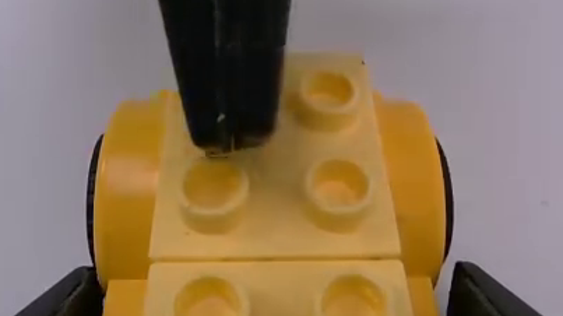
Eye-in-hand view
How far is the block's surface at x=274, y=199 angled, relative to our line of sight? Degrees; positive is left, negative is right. -1
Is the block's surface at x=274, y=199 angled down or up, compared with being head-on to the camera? up
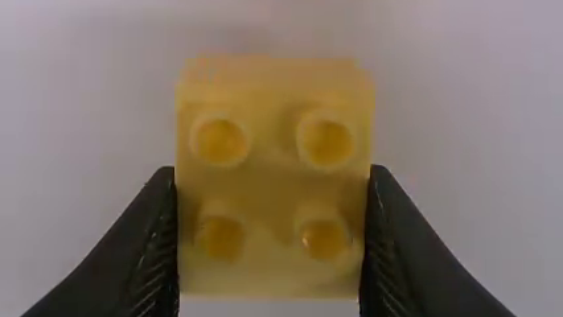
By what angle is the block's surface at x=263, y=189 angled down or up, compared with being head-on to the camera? 24° down
